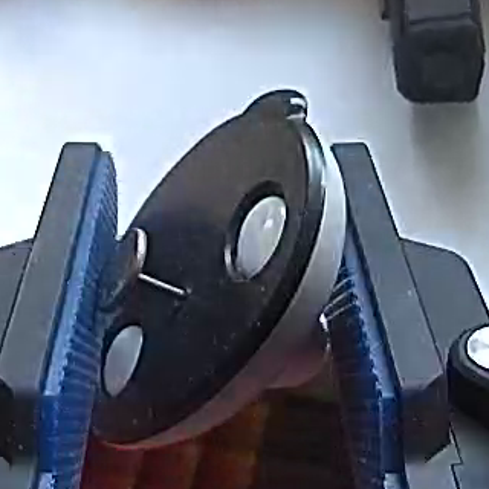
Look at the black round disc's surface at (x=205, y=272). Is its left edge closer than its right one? No
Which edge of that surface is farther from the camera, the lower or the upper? Upper
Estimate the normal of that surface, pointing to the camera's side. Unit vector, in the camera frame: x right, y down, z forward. [-0.73, -0.32, -0.60]
